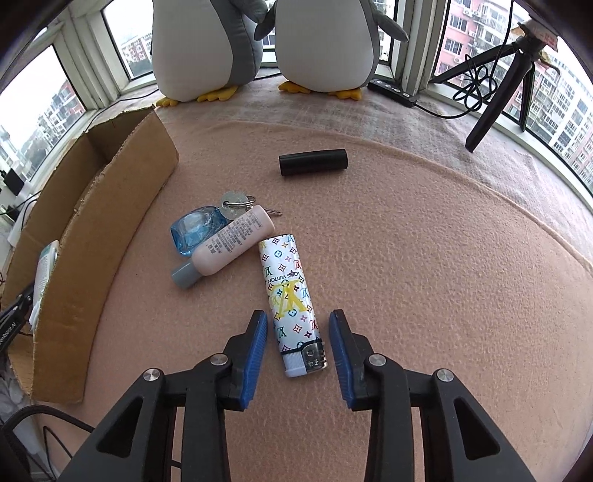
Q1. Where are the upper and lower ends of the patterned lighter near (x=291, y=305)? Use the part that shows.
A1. (x=276, y=236) and (x=307, y=374)

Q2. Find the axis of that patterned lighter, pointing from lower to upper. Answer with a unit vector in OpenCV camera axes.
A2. x=-0.22, y=-0.86, z=0.46

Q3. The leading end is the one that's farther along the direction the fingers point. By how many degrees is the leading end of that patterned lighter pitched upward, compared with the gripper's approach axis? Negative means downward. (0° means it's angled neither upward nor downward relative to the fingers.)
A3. 51

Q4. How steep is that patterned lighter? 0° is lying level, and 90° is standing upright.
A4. 0 deg.

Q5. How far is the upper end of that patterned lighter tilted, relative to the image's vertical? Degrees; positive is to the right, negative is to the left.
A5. -13

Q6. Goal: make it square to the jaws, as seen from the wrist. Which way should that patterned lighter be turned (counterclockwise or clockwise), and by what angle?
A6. Turn it clockwise by 16 deg.

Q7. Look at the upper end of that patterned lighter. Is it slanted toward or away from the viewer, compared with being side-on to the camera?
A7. Away from the viewer.

